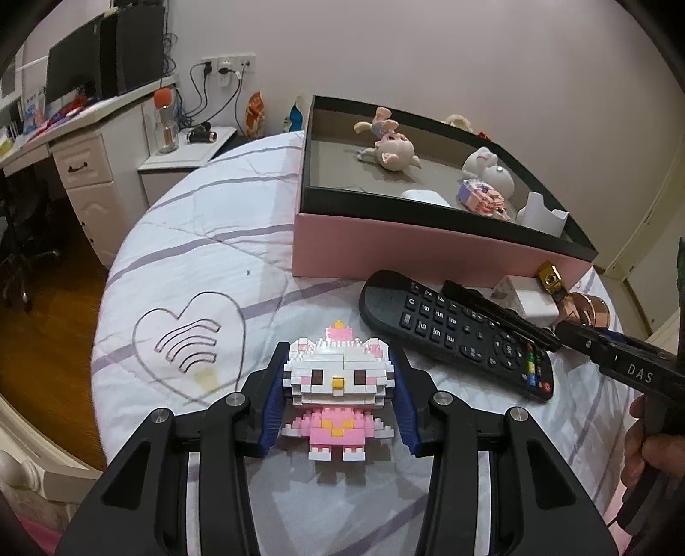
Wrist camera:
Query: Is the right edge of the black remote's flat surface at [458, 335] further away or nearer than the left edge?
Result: Further away.
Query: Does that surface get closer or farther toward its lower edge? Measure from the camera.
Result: Closer.
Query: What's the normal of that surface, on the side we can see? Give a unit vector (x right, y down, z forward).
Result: [0.23, -0.64, -0.74]
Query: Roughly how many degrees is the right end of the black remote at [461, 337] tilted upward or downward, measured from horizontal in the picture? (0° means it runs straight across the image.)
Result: Down by 26°.
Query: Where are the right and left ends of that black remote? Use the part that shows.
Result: [557, 384] and [363, 288]
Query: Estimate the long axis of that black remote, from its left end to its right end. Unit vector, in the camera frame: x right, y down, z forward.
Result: [0.90, 0.44, -0.09]
